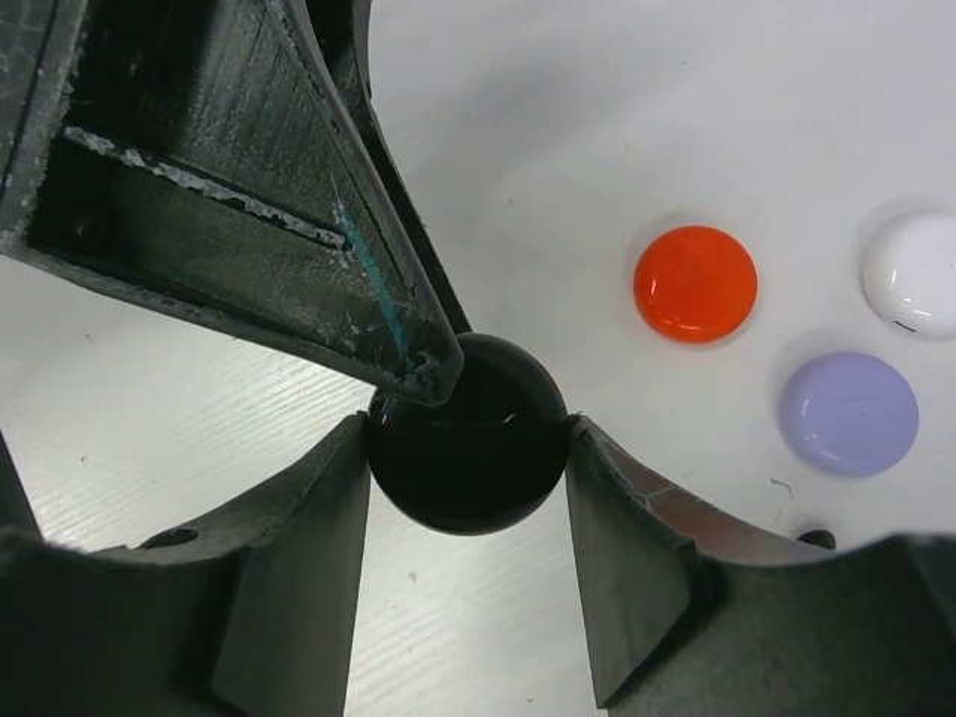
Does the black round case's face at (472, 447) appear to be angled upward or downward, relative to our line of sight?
Down.
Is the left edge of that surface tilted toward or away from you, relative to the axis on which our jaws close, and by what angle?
Toward by 1 degree.
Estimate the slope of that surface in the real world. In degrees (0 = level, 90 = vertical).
13 degrees.
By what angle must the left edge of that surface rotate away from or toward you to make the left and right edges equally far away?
Turn it away from me by 1 degree.
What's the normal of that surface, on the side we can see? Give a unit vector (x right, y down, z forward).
(0.02, 0.08, -1.00)
